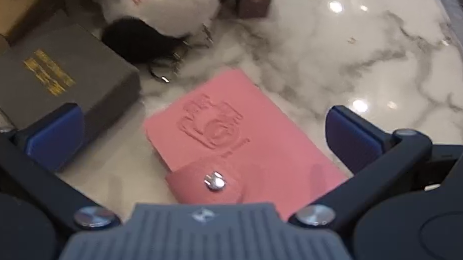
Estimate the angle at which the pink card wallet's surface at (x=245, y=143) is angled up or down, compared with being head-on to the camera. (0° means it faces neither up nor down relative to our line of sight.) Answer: 22° up.
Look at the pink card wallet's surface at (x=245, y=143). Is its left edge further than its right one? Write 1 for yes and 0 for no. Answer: 0
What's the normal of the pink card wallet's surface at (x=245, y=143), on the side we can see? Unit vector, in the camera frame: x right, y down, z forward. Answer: (0.15, -0.40, -0.90)
